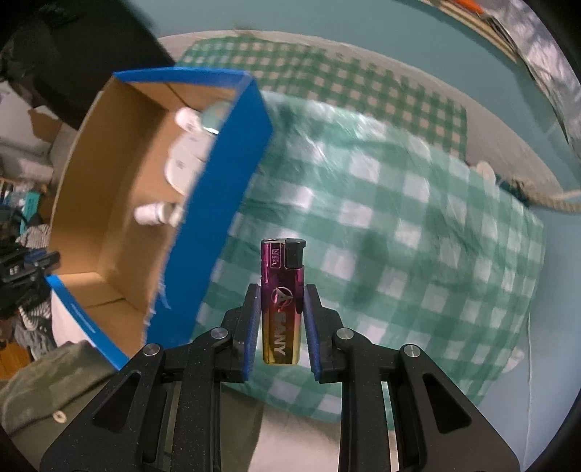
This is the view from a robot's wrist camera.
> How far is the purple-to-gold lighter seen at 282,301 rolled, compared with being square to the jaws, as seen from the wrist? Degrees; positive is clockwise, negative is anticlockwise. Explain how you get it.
Ends: upper 282,238; lower 281,364
Axis, lower to upper (right, down, forward): [0.01, -1.00, -0.02]
Fingers: [-0.04, -0.26, 0.96]
Result: 0
